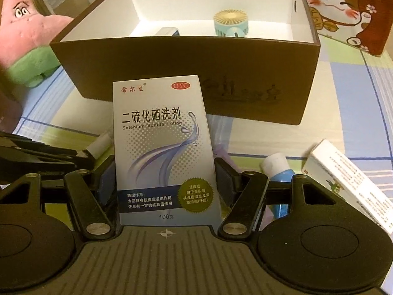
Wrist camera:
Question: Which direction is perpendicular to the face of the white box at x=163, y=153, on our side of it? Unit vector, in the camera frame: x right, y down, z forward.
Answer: [0.07, -0.30, -0.95]

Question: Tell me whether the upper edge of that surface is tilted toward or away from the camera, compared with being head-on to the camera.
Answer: away from the camera

